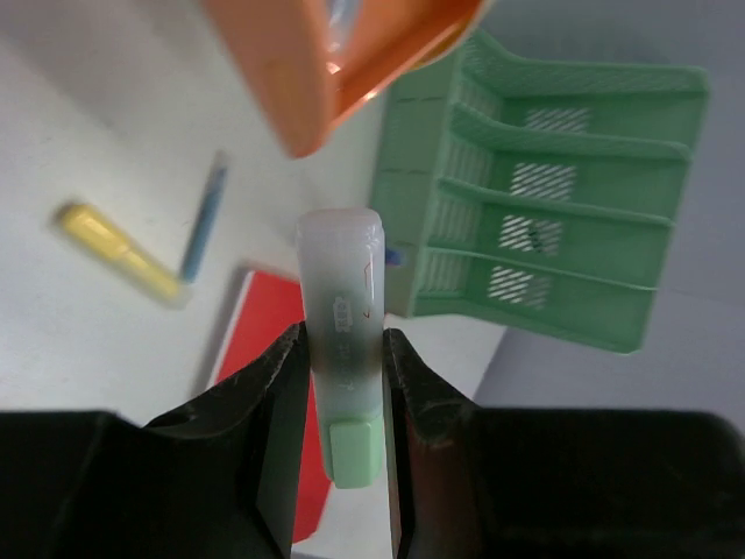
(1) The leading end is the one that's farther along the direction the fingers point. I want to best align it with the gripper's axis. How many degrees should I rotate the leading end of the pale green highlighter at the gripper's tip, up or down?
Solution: Turn it down by 66 deg.
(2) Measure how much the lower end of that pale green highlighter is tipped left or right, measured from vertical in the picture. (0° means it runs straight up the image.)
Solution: Right by 4 deg.
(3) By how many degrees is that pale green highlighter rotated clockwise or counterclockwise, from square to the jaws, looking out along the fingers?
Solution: Counterclockwise by 2 deg.
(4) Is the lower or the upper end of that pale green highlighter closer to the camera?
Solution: Upper.
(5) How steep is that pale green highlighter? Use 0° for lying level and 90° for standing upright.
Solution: 4 deg.
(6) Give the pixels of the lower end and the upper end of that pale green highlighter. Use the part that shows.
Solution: (356, 488) and (336, 209)
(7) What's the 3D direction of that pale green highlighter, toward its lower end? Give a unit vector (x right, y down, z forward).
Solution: (0.03, 0.90, 0.44)
